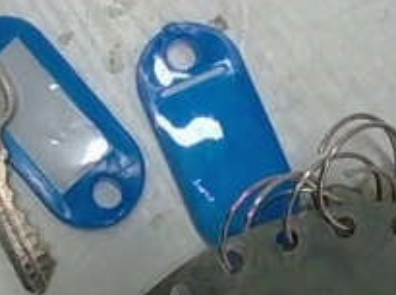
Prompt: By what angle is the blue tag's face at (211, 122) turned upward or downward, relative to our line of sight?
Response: upward by 8°

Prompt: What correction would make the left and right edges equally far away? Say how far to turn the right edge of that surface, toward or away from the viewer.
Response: turn it toward the viewer by 5°

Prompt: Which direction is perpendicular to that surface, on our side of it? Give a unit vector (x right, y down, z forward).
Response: [0.06, -0.11, -0.99]

